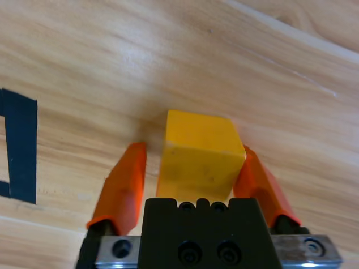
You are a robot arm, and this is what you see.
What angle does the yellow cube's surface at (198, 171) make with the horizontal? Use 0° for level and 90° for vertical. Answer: 2°
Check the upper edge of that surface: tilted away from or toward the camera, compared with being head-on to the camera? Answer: Toward the camera
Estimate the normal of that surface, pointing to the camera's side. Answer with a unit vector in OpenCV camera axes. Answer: (-0.02, 0.52, -0.85)
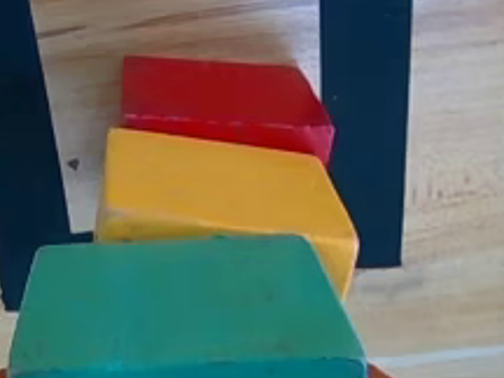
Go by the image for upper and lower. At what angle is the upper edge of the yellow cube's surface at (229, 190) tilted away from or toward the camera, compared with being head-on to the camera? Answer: 65° away from the camera
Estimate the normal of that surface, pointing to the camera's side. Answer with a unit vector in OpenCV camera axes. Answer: (0.15, -0.90, -0.42)
